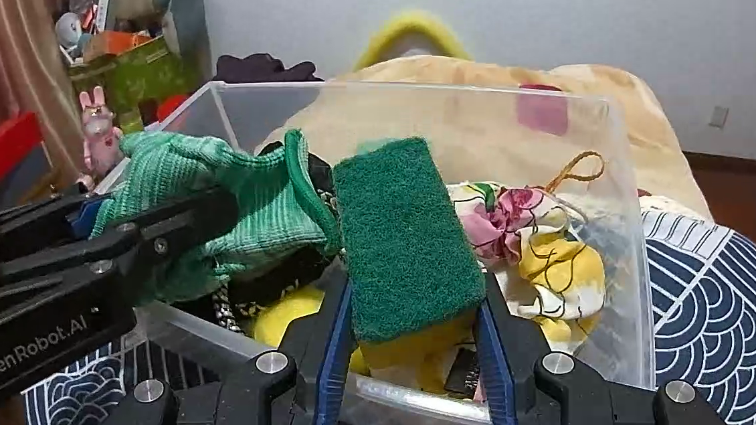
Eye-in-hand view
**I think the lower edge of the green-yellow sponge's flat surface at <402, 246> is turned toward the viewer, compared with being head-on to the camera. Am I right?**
yep

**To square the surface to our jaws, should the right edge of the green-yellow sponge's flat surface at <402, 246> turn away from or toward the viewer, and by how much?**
turn it 8° away from the viewer

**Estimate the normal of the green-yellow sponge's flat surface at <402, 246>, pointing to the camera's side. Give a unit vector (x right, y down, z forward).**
(-0.20, -0.59, -0.78)

